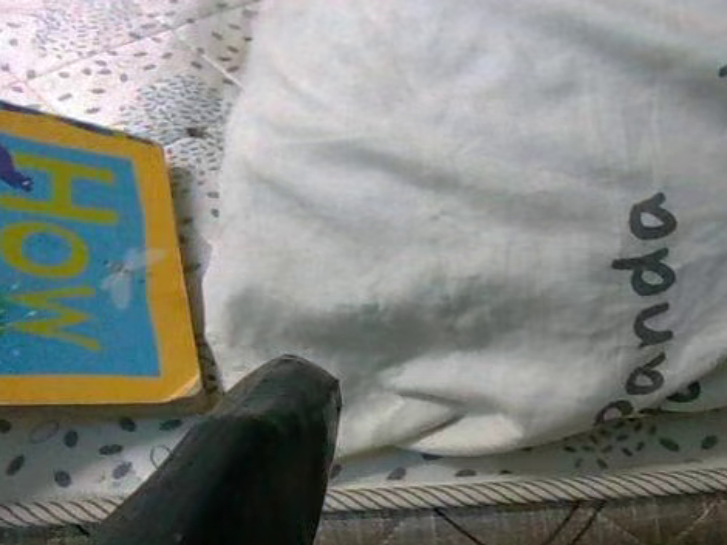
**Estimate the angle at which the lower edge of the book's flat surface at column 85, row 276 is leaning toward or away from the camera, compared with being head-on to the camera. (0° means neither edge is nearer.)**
toward by 37 deg

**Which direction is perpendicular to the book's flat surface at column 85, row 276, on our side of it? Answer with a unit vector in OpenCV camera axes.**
[0.38, -0.61, -0.70]

